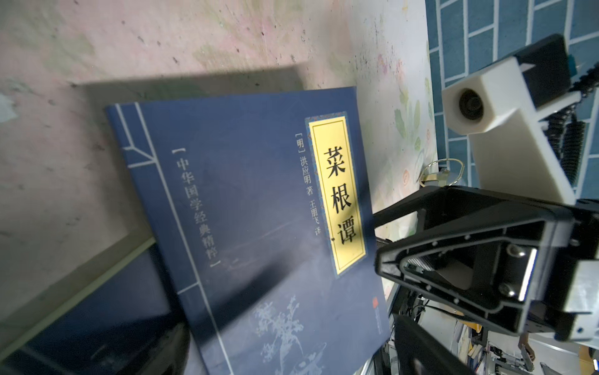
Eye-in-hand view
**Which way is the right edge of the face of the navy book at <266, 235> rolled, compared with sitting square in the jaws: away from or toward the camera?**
away

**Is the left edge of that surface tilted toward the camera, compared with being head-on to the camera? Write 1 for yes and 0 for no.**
1

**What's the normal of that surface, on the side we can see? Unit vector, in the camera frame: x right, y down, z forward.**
x=0.60, y=-0.04, z=-0.80

